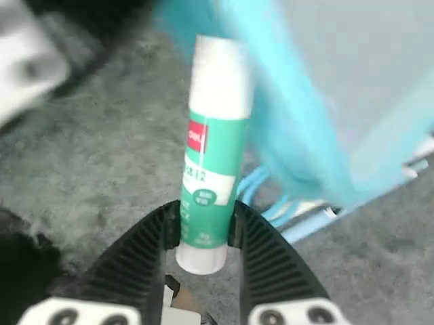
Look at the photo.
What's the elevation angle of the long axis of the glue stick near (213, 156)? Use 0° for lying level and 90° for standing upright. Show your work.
Ends: upper (227, 37); lower (199, 274)
Axis, lower to upper (right, down, forward): (0.12, -0.96, -0.25)
Up: (-0.01, 0.33, -0.94)
Result: 5°
